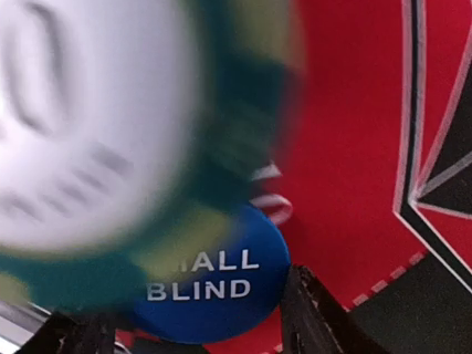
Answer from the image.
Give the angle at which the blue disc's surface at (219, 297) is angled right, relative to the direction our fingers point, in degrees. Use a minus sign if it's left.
-2
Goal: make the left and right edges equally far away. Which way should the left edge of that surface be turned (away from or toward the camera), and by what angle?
turn it 2° away from the camera
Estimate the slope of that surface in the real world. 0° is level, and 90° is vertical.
7°
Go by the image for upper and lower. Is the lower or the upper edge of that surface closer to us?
upper
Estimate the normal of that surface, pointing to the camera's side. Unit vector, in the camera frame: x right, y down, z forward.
(0.07, 0.29, -0.95)
